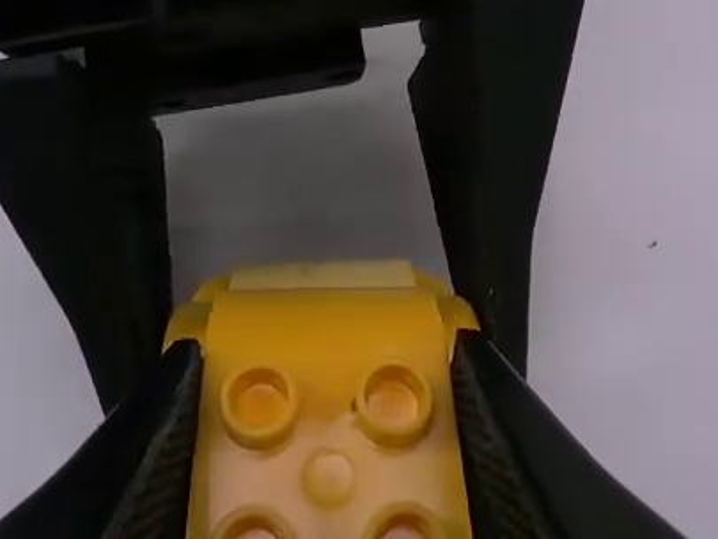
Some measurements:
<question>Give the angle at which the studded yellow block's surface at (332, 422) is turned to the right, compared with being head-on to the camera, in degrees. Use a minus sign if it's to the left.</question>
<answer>2</answer>
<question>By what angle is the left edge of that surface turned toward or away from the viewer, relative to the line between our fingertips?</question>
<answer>2 degrees toward</answer>
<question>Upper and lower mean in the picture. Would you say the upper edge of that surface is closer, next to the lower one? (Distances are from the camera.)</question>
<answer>no</answer>
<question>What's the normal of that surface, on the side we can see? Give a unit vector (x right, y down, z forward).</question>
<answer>x=0.06, y=-0.37, z=-0.93</answer>
